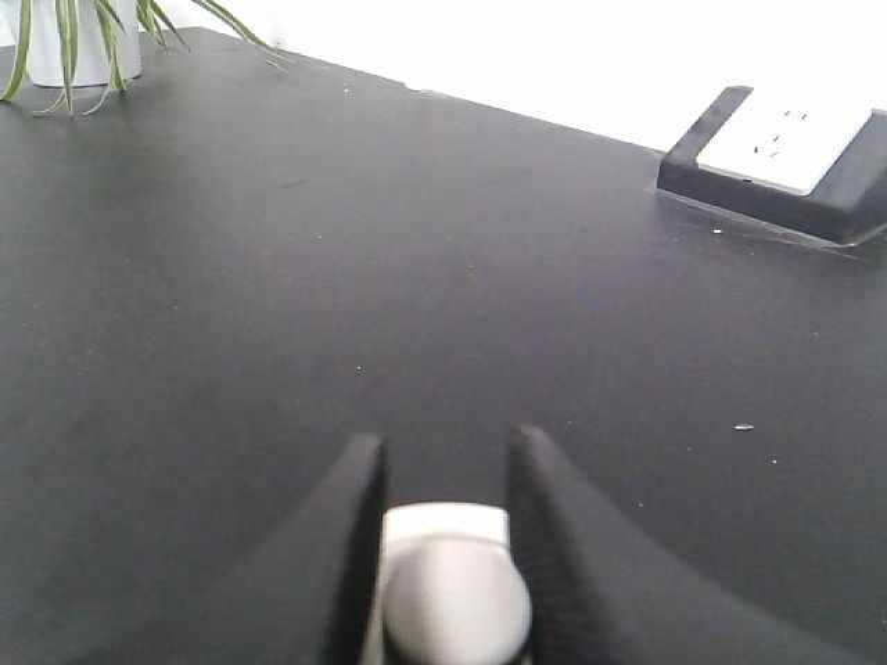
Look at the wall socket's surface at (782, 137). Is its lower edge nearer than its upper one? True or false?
True
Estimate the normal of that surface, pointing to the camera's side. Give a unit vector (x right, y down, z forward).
[-0.41, -0.54, -0.73]
